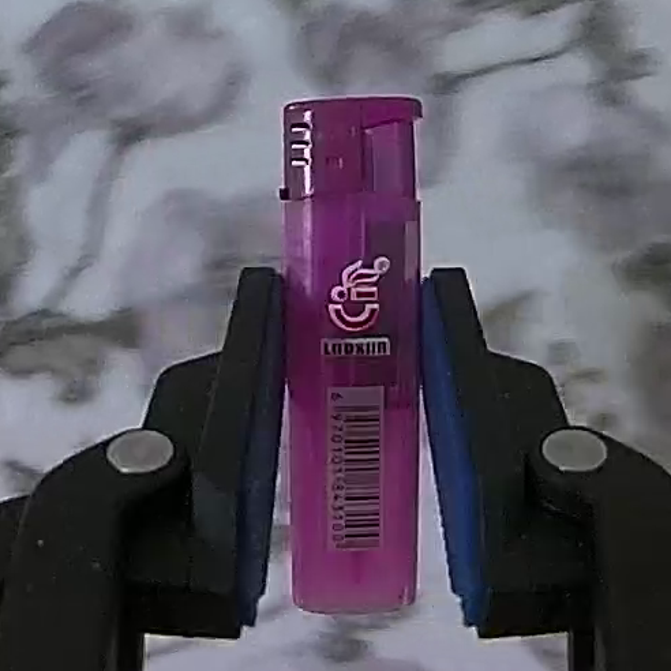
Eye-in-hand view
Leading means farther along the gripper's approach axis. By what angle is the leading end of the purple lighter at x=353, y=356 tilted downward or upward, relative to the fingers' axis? Up by 68°.
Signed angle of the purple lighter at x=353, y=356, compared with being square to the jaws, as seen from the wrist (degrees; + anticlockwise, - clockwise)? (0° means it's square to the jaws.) 1
